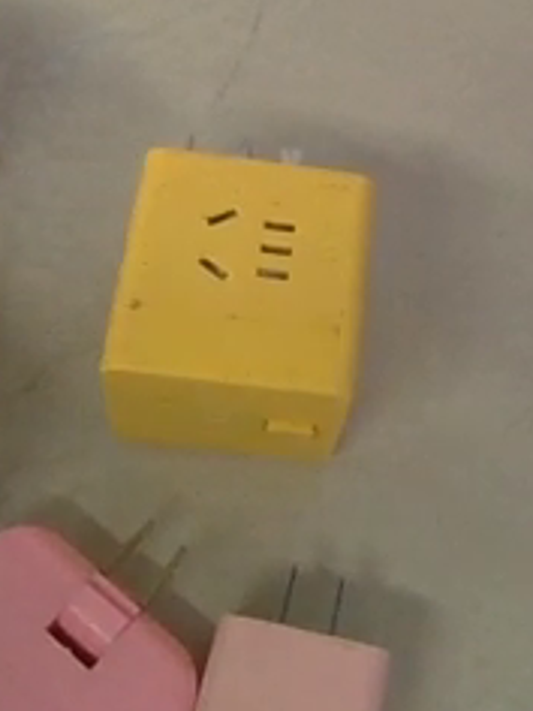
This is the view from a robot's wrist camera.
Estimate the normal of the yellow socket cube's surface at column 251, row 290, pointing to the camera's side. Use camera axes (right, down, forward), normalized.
x=0.04, y=-0.33, z=-0.94

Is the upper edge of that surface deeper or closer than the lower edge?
deeper

